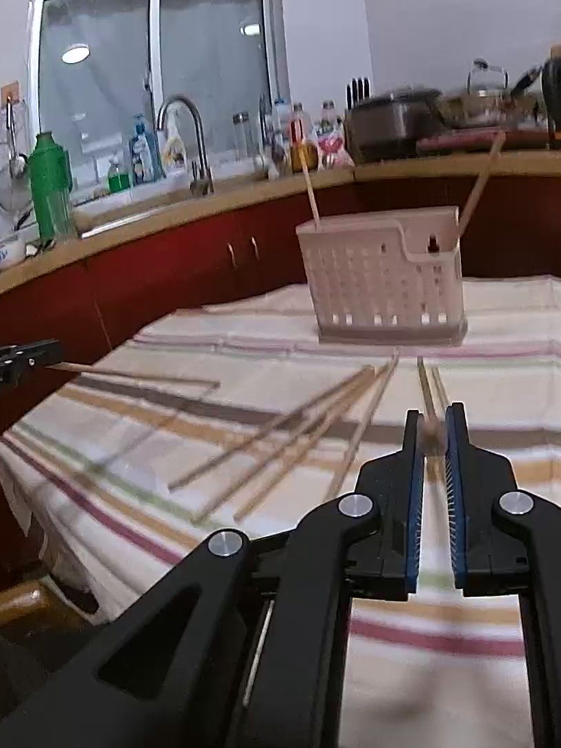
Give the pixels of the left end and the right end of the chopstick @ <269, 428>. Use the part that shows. <168, 488> and <370, 367>
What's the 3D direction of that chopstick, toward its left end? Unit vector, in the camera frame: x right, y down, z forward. [-0.83, 0.44, -0.35]
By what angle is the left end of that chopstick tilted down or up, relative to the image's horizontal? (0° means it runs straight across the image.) Down by 31 degrees.
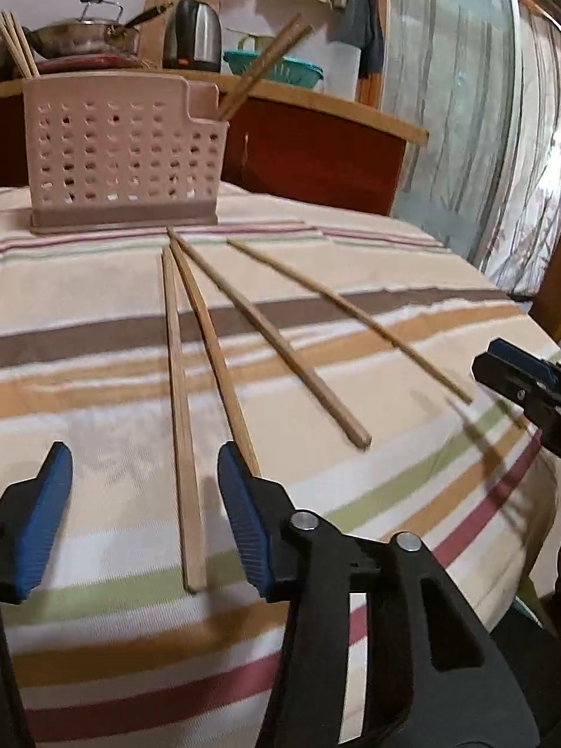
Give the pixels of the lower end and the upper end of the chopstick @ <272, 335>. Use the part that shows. <367, 448> and <167, 229>
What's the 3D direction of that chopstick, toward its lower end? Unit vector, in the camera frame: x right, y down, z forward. [0.56, 0.66, -0.50]
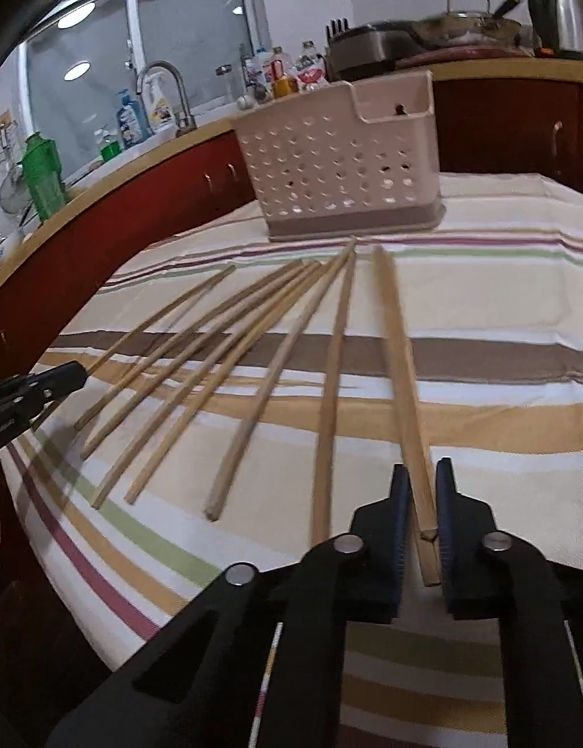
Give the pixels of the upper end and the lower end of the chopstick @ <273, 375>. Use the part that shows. <354, 238> and <208, 519>
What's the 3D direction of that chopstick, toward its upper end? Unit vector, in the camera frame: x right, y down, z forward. [0.37, -0.74, 0.57]
